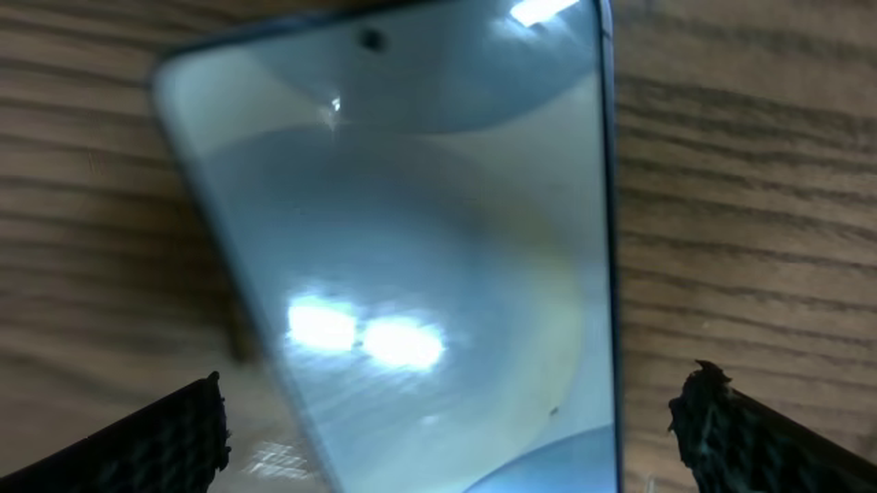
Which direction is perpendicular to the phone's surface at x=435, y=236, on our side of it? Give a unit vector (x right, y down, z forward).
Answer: (0.05, 0.40, -0.91)
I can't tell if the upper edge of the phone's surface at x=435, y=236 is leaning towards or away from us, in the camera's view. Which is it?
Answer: towards
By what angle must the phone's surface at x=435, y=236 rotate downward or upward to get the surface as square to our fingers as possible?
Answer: turn it down by 2 degrees
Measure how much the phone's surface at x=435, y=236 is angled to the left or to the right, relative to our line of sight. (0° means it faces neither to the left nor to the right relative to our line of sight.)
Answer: right by 2 degrees
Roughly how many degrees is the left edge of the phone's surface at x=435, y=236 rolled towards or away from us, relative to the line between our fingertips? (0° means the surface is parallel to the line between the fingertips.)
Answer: towards by 3 degrees
